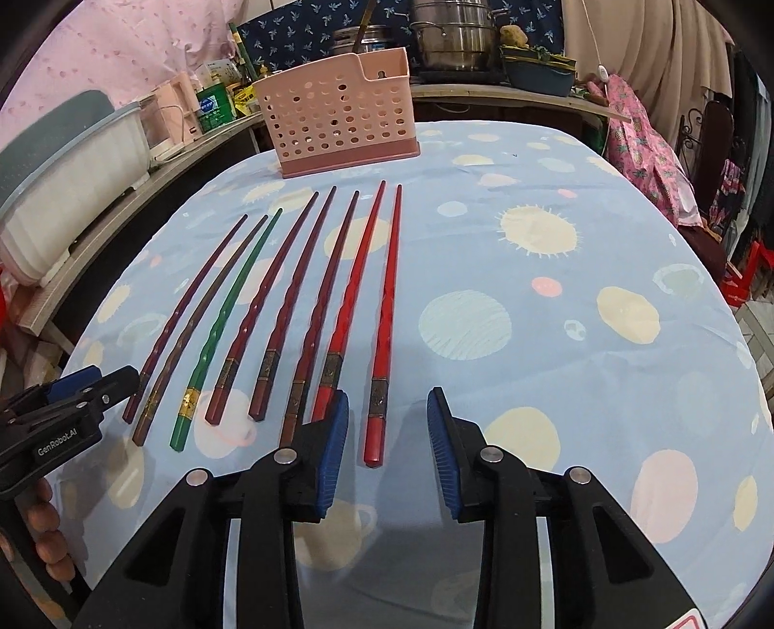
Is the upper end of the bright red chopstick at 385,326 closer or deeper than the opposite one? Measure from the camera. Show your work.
Ends: upper 399,185; lower 372,467
Axis, lower to upper (right, down, forward): (0.07, -0.76, 0.65)
Result: deeper
